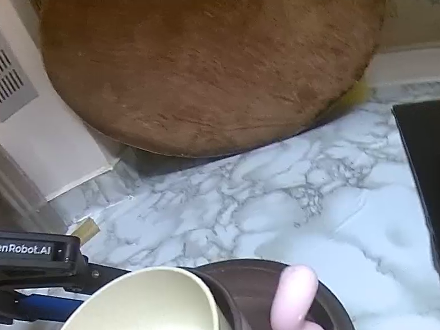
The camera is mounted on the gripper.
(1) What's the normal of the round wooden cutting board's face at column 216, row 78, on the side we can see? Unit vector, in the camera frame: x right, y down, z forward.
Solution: x=-0.07, y=0.50, z=-0.87
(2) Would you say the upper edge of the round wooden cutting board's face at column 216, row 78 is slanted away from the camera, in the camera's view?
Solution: Nope
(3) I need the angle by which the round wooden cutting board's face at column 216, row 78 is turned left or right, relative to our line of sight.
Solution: Left by 6 deg
